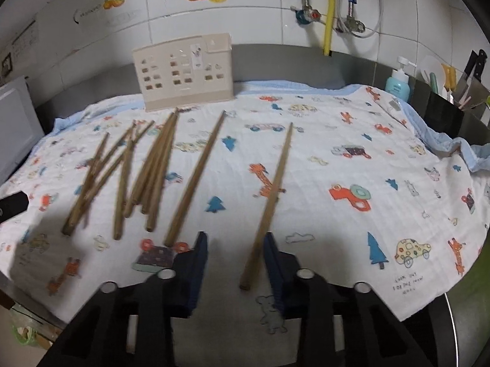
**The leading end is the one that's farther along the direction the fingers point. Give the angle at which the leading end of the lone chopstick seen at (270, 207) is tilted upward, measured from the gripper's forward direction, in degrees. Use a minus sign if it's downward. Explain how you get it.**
Ends: upper (292, 122); lower (243, 290)
Axis, lower to upper (right, down, forward): [0.30, -0.65, 0.70]
Fingers: [-0.06, -0.23, 0.97]
Result: 30

